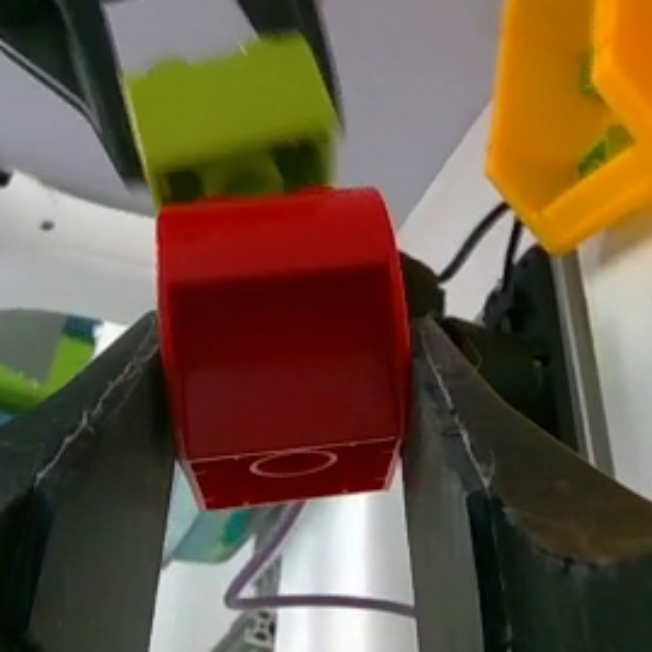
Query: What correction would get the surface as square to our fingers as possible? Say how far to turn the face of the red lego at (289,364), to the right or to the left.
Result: Turn it 7 degrees to the left
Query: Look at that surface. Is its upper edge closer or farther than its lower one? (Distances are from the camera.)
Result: Closer
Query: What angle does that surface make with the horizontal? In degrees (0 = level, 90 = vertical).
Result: 83 degrees
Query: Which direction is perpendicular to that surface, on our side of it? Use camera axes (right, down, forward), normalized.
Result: x=0.08, y=0.26, z=-0.96
